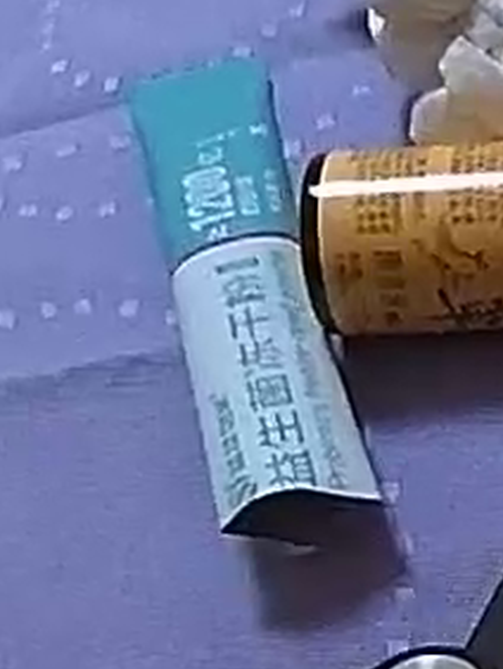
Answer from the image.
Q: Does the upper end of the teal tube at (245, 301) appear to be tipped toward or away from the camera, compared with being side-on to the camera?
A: away from the camera
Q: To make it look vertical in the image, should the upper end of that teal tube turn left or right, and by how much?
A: turn it 13° right
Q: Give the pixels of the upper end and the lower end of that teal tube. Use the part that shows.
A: (199, 63) and (306, 536)
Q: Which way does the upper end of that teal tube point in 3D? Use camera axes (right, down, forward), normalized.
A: x=-0.15, y=-0.65, z=0.74
